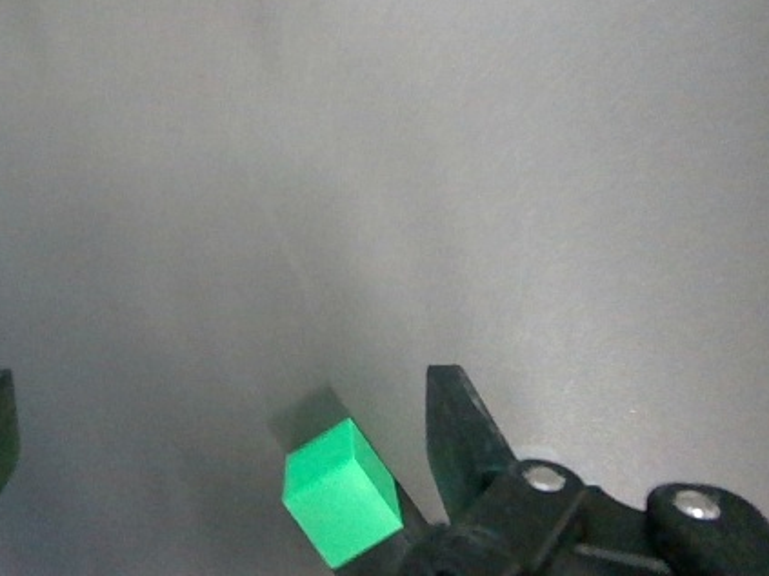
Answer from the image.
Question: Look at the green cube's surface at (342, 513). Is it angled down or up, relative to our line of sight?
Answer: Down

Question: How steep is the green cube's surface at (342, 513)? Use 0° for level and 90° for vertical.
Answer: 2°

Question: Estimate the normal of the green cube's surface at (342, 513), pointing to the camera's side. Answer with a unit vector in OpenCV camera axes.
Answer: (0.04, 0.27, -0.96)

